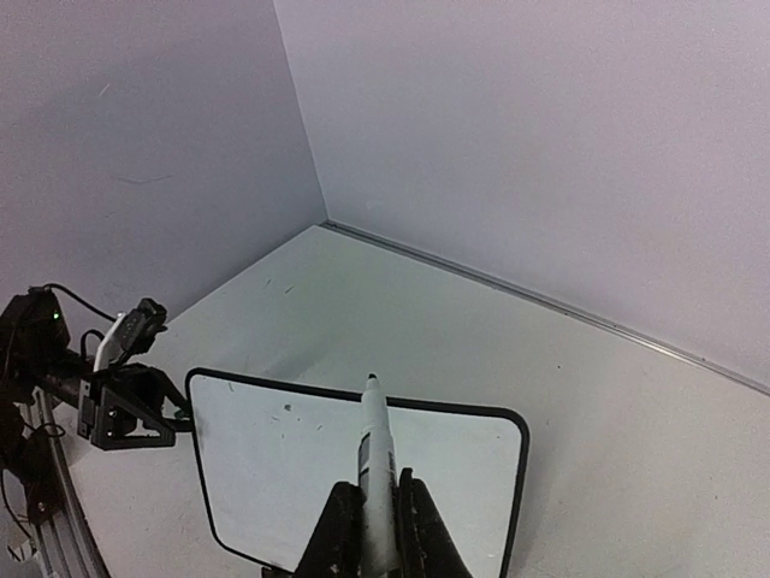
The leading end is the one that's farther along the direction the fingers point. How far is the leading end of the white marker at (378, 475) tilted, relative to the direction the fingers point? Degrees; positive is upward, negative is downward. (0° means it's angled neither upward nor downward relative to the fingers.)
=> -6
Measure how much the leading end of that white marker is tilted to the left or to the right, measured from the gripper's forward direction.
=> 1 degree left
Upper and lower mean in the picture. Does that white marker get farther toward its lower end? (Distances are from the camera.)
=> no
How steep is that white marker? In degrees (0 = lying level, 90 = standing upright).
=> 17 degrees
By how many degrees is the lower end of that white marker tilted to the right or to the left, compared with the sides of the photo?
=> 1 degree right
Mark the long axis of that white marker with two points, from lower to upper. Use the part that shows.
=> (380, 577) and (375, 373)
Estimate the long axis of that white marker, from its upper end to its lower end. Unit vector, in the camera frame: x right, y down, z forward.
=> (0.03, 0.34, -0.94)
